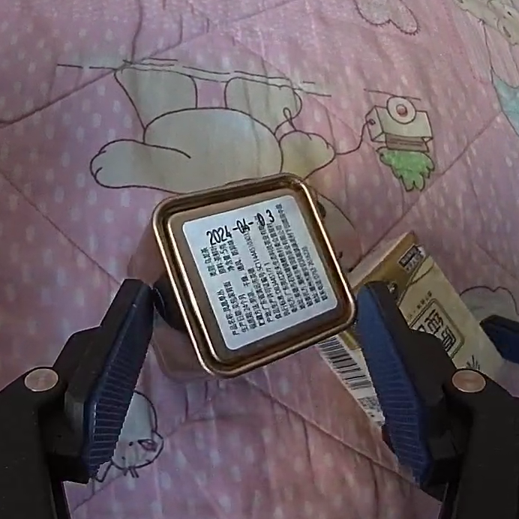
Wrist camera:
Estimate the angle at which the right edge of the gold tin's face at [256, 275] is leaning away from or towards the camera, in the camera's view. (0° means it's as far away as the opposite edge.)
away by 21°
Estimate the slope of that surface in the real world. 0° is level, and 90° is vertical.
1°
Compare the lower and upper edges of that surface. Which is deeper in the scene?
upper
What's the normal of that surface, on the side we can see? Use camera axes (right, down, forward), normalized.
x=0.35, y=-0.24, z=-0.90
